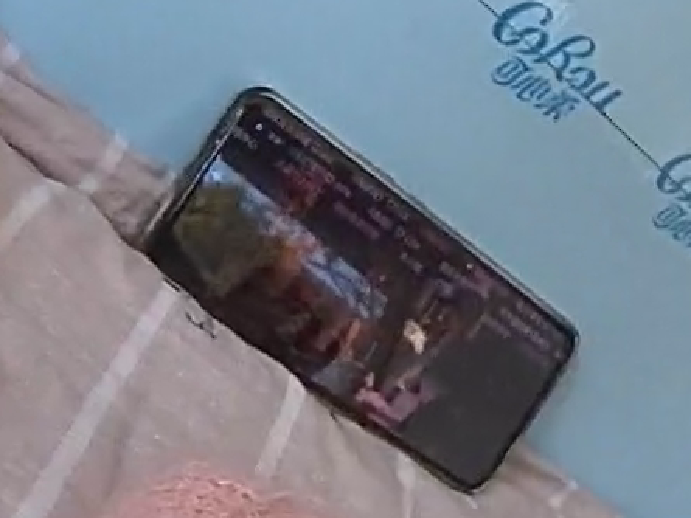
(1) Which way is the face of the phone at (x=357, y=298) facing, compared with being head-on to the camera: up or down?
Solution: down
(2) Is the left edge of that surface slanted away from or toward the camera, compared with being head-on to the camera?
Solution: toward
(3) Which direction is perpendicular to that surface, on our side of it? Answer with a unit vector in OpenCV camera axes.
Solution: (0.39, 0.13, -0.91)
